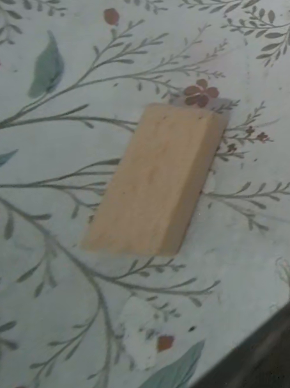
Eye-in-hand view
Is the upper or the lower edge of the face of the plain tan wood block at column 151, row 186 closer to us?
Lower
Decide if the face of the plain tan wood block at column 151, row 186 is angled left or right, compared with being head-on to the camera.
Left
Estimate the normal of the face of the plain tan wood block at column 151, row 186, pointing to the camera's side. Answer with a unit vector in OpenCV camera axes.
[-0.49, -0.19, -0.85]
